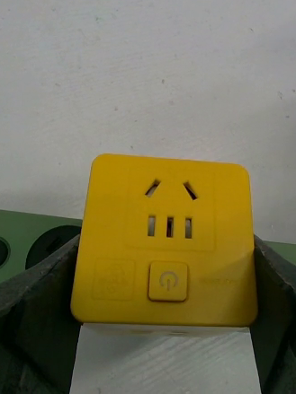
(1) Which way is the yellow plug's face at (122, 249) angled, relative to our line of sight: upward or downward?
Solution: Up.
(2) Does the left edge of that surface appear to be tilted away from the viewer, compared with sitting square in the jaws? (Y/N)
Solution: N
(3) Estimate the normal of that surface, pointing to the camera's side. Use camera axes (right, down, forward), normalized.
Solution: (0.06, -0.40, -0.91)
